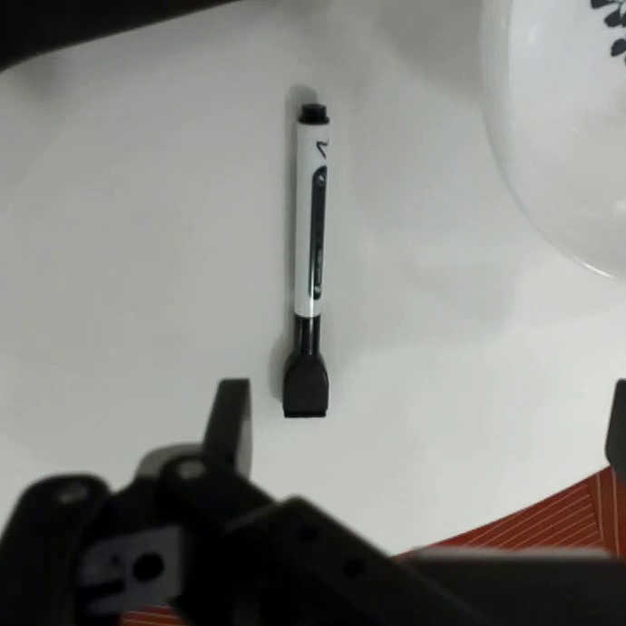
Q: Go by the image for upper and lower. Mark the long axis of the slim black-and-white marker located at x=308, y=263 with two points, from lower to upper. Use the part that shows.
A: x=304, y=418 and x=312, y=101
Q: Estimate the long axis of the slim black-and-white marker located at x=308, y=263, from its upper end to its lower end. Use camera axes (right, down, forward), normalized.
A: [-0.02, 0.89, 0.45]
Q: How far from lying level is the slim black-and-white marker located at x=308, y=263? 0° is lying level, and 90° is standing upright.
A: 2°.
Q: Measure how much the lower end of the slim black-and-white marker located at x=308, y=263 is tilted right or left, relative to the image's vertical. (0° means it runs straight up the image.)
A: 1° left.
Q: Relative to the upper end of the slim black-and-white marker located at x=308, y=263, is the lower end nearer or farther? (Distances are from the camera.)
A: Farther.
